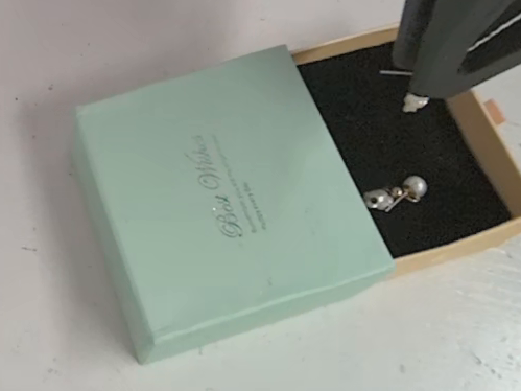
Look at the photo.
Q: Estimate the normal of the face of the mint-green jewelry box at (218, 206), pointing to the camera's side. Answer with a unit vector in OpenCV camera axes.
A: (0.30, -0.35, -0.89)
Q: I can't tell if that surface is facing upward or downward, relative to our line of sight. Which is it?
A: up
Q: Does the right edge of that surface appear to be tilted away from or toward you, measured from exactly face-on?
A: away
